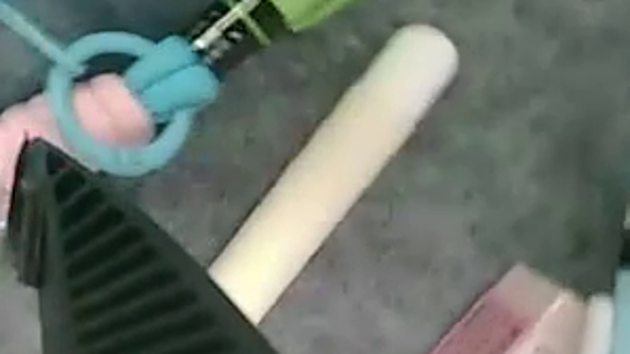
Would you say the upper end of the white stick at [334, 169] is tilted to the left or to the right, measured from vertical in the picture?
Right

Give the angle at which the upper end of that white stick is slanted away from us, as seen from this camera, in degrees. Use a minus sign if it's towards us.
3

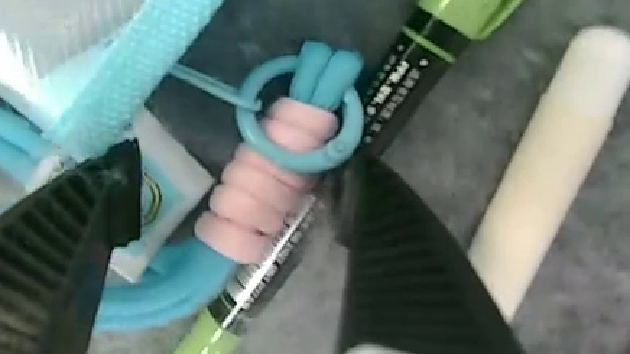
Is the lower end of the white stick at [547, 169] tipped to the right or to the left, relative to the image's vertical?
Left

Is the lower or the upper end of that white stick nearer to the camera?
Upper

